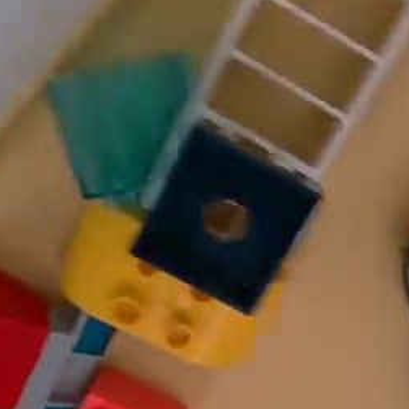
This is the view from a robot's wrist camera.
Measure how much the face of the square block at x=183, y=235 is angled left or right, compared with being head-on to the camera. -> 8 deg left
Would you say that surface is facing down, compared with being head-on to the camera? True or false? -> True
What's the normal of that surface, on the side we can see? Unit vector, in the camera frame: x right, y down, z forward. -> x=-0.11, y=0.20, z=-0.97
